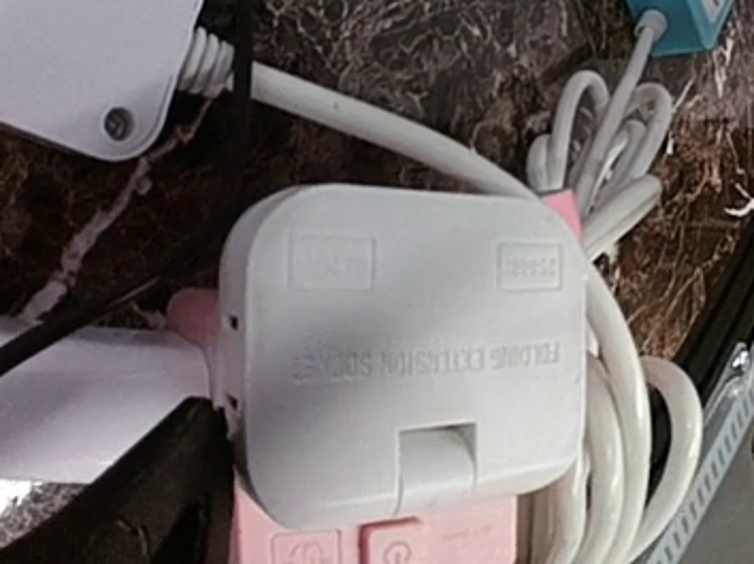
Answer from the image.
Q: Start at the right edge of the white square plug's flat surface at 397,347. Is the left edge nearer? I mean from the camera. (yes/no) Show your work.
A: Normal (right, down, forward): x=0.40, y=0.05, z=-0.91
Result: yes
